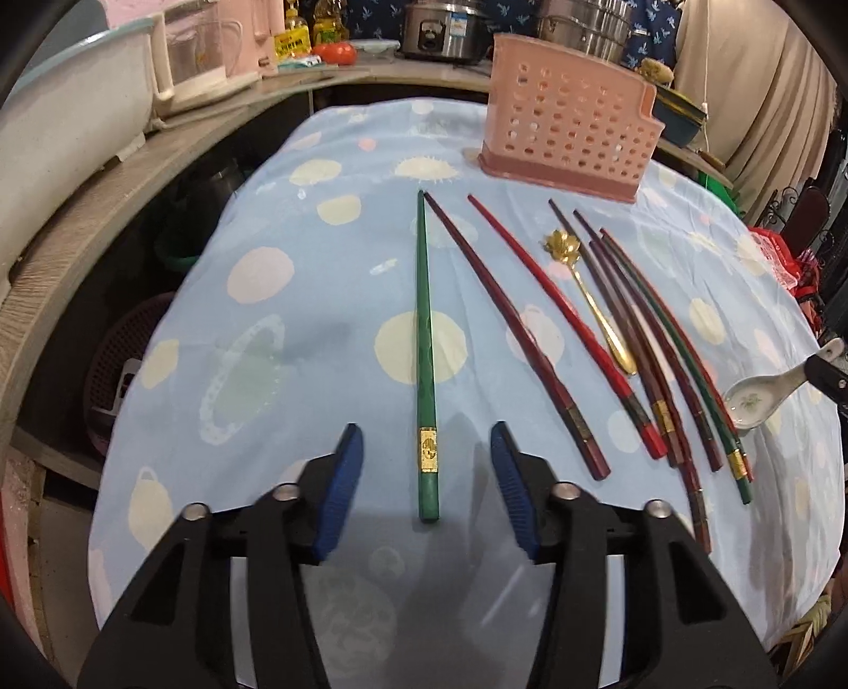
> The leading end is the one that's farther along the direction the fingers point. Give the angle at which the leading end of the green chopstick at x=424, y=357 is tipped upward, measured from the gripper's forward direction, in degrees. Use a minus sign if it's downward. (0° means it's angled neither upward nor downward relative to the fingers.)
39
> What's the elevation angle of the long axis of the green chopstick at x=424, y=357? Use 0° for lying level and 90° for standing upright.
0 degrees
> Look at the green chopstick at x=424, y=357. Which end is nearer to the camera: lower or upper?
Lower
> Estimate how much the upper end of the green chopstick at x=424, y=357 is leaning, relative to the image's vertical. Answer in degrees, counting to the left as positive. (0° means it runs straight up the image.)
2
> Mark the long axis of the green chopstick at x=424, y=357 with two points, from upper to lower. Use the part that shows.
x=420, y=191 and x=429, y=523
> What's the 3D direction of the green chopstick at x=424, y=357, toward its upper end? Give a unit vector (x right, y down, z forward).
[-0.02, -0.82, 0.58]
